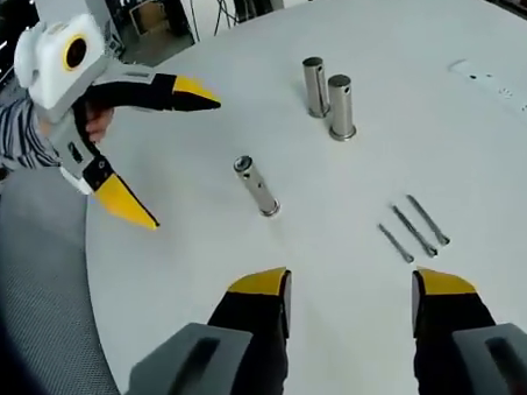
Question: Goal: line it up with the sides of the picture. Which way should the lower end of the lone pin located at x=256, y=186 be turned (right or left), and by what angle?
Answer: turn it left by 32 degrees

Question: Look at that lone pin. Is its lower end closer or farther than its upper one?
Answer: farther

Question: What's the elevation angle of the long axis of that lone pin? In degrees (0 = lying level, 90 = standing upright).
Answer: 89 degrees

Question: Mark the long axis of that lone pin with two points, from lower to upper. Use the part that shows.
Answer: x=274, y=214 and x=239, y=157

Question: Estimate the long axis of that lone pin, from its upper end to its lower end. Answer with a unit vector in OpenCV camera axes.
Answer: (0.31, 0.48, 0.82)

